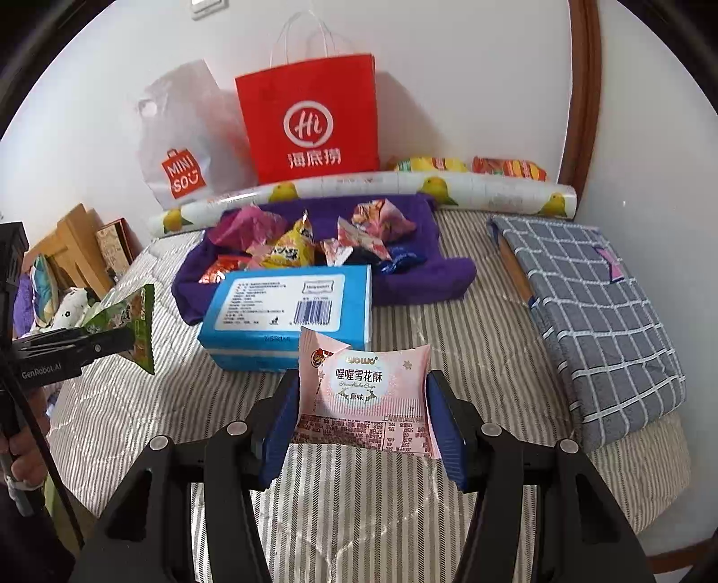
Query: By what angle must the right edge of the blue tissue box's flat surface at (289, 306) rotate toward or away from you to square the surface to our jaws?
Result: turn it away from me by 4 degrees
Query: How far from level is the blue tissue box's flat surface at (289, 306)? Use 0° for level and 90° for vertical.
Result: 2 degrees
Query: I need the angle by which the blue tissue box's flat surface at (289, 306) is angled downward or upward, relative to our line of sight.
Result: up by 42 degrees
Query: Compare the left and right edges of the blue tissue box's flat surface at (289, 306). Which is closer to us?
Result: right
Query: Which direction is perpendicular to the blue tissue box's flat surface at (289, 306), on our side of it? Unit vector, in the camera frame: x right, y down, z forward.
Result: x=-0.08, y=-0.68, z=-0.72
